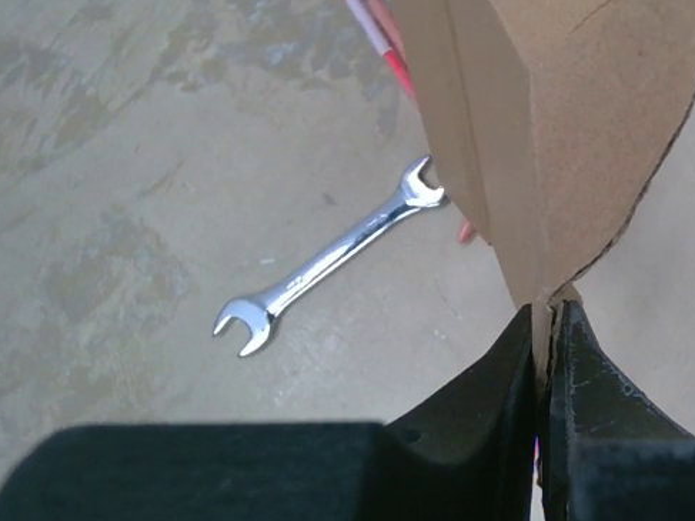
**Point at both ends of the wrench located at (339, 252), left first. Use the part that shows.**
(220, 342) and (442, 173)

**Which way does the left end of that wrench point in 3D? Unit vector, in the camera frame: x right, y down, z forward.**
(-0.76, 0.61, 0.24)

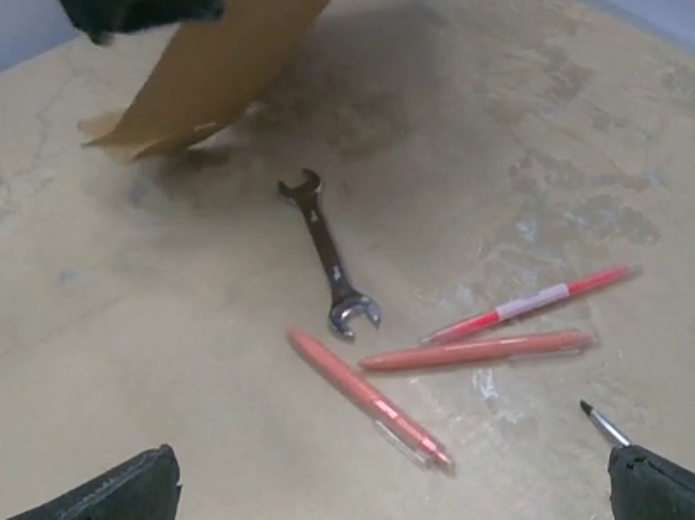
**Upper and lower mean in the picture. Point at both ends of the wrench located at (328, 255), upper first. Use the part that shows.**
(296, 172) and (360, 336)

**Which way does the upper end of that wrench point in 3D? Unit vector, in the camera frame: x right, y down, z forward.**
(-0.28, -0.67, 0.69)

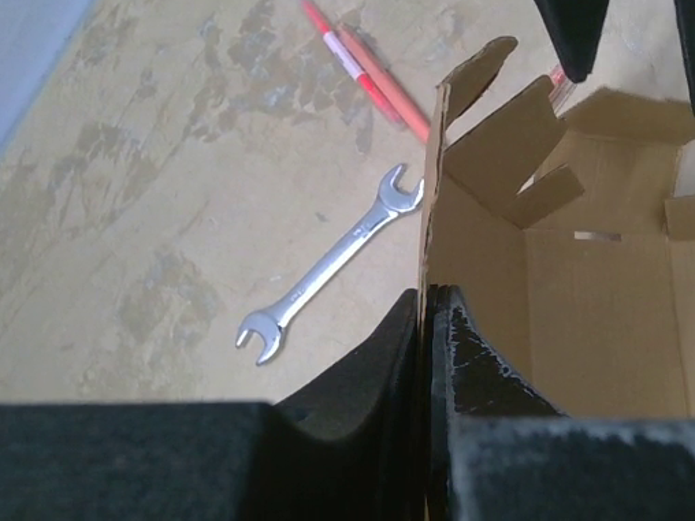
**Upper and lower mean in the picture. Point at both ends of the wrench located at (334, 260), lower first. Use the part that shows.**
(242, 351) and (418, 176)

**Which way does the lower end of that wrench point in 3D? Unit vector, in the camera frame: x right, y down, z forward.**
(-0.67, 0.68, 0.29)

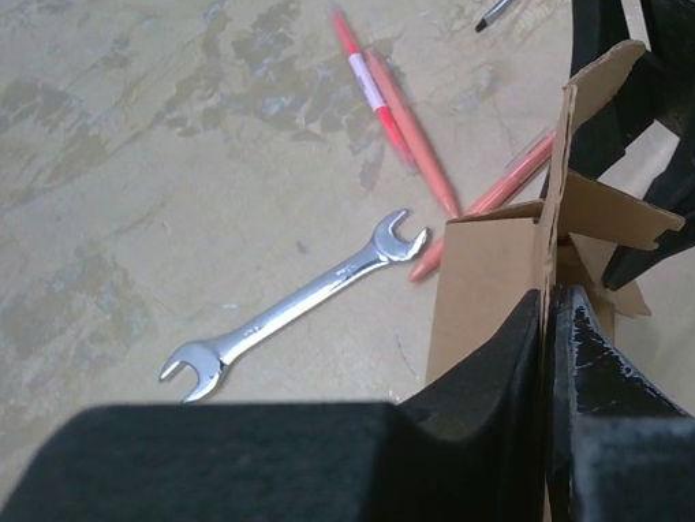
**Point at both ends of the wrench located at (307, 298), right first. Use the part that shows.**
(422, 224) and (166, 388)

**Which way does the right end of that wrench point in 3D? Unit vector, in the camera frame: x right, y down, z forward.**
(0.81, -0.54, -0.21)

